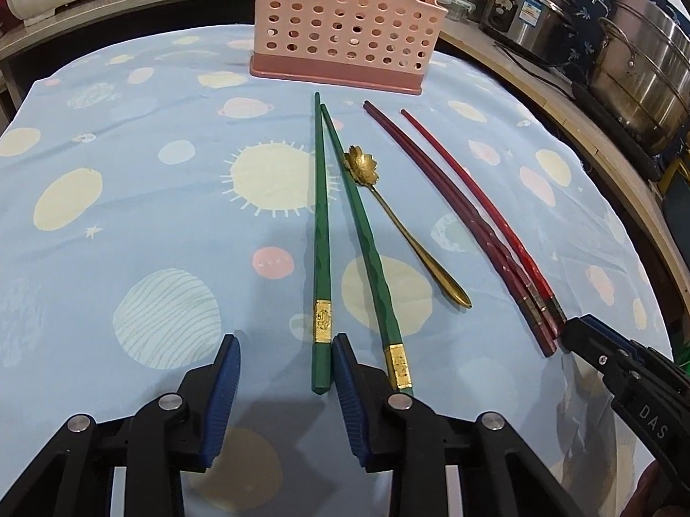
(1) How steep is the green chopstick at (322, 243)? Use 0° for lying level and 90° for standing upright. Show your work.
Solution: Ends: lower (321, 394); upper (316, 92)
Axis, upper to lower (right, down, forward): [0.05, 0.82, -0.57]
Up: [0.24, -0.55, -0.80]
Result: 1 deg
